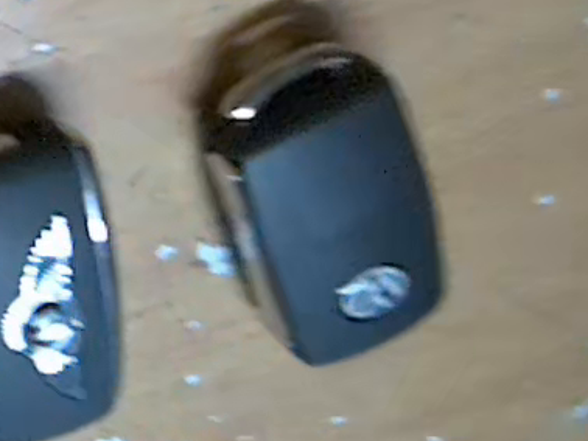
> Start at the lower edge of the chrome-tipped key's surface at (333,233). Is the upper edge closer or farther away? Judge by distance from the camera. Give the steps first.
Normal (right, down, forward): x=0.53, y=0.59, z=-0.61
Result: closer
